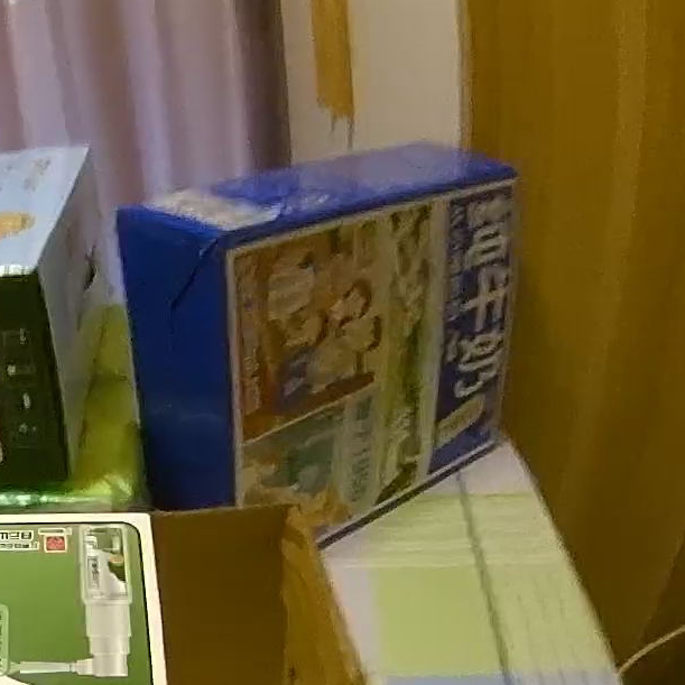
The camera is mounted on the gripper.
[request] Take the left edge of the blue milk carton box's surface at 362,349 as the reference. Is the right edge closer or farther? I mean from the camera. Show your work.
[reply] Normal (right, down, forward): (0.72, 0.30, -0.62)
Result: Farther.
